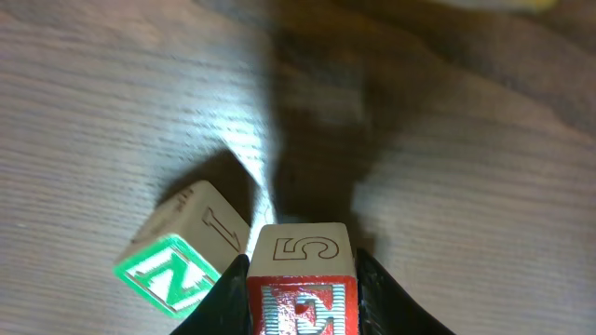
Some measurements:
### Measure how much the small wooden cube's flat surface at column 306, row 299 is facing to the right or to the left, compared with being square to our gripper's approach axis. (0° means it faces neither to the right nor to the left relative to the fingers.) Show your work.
Normal (right, down, forward): (-0.01, 0.17, -0.98)
Fingers: (0.00, -0.42, 0.91)
Result: to the left by 1°

